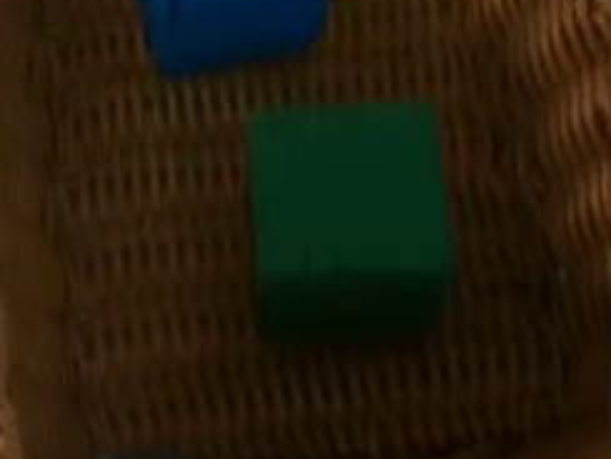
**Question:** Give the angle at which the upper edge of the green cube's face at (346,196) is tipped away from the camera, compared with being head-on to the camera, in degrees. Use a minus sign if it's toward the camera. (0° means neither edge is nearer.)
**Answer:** 25

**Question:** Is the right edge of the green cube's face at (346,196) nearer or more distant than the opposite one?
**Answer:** More distant.

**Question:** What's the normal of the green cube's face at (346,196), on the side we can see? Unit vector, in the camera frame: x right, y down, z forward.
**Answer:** x=0.11, y=-0.40, z=-0.91

